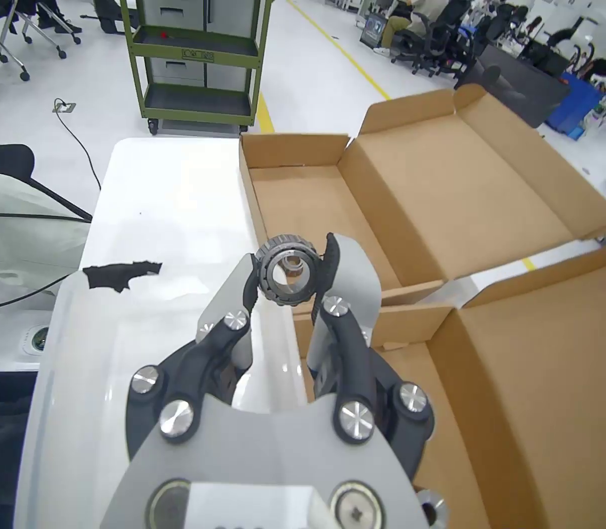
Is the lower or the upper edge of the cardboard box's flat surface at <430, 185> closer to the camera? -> lower
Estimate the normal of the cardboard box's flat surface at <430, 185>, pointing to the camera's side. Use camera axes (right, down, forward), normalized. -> x=-0.09, y=-0.43, z=-0.90
